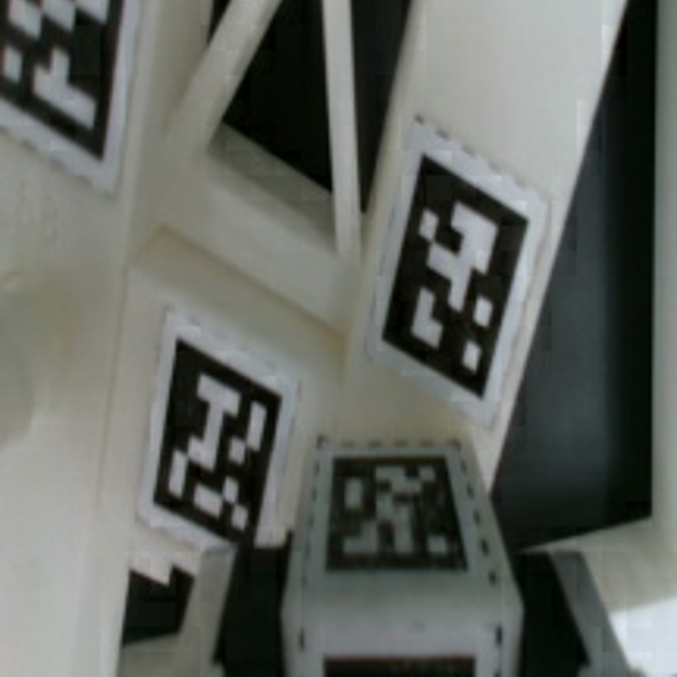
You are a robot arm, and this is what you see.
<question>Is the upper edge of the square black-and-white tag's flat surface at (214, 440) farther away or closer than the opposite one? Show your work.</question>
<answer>Normal (right, down, forward): (-0.03, 0.33, -0.94)
Result: Closer.</answer>
